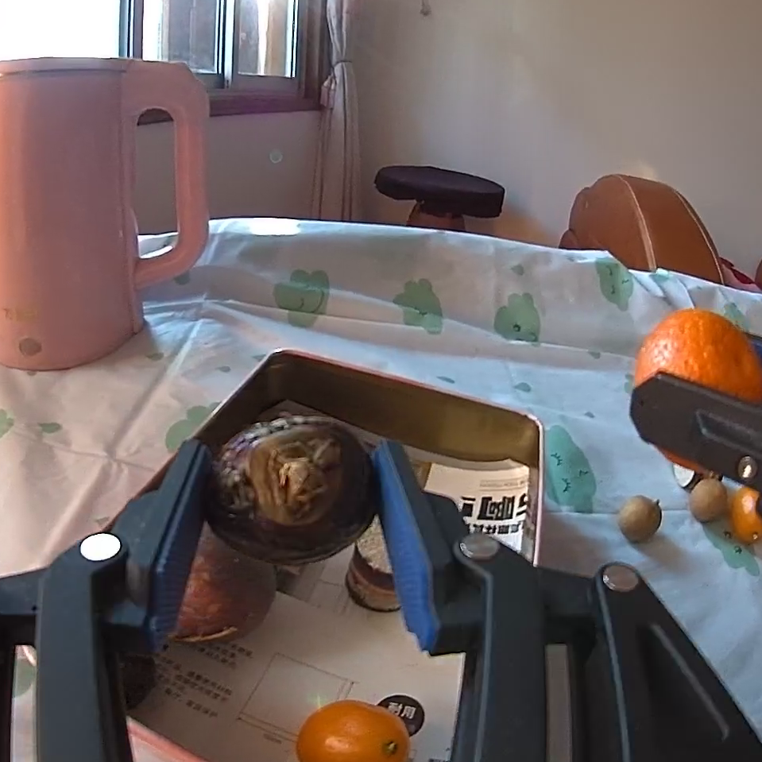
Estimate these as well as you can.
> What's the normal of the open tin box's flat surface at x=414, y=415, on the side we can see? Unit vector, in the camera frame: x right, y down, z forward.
[-0.29, 0.57, -0.77]
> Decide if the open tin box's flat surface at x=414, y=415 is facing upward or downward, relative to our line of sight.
Down.
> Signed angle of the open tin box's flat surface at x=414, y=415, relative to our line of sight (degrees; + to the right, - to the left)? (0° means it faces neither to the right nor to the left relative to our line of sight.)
-18
